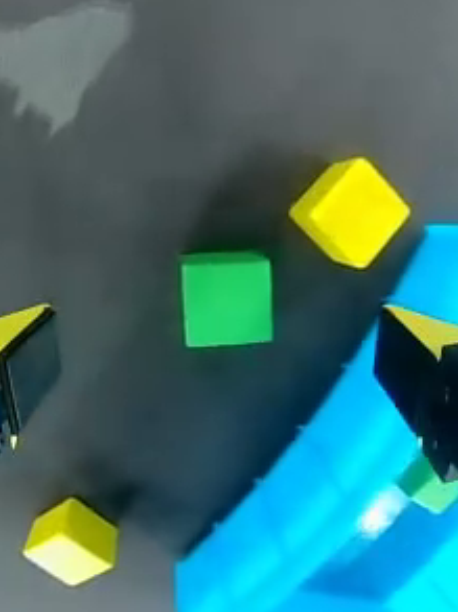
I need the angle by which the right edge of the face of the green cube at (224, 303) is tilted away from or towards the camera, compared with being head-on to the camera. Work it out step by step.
Normal (right, down, forward): x=0.12, y=0.24, z=-0.96
Result: Away from the camera by 6°.
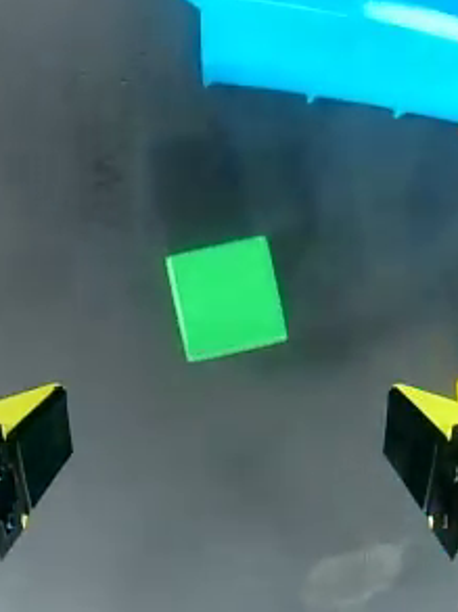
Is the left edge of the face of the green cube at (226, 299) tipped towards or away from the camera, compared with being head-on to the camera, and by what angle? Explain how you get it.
Normal (right, down, forward): x=-0.01, y=0.10, z=-0.99
Result: Away from the camera by 1°.
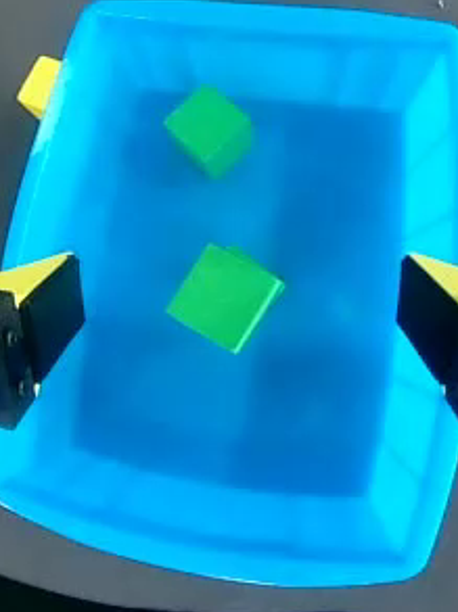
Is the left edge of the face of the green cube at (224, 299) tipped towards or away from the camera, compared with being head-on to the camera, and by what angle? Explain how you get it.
Normal (right, down, forward): x=-0.10, y=0.00, z=-1.00
Result: Away from the camera by 6°.
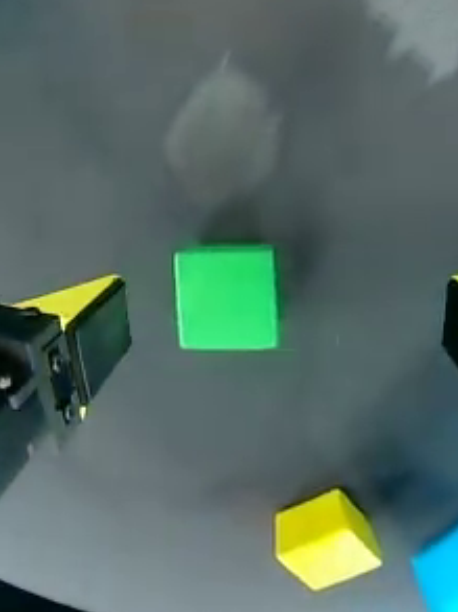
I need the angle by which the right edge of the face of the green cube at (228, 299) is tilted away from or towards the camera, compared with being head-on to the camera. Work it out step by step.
Normal (right, down, forward): x=-0.13, y=0.22, z=-0.97
Result: Towards the camera by 7°.
